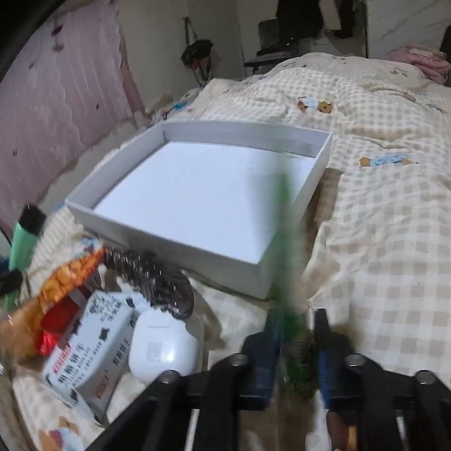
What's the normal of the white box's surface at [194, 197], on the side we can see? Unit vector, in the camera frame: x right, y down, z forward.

(-0.20, -0.70, -0.69)

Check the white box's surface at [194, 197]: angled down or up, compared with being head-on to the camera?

Up.

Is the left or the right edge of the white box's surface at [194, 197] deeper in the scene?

Left.

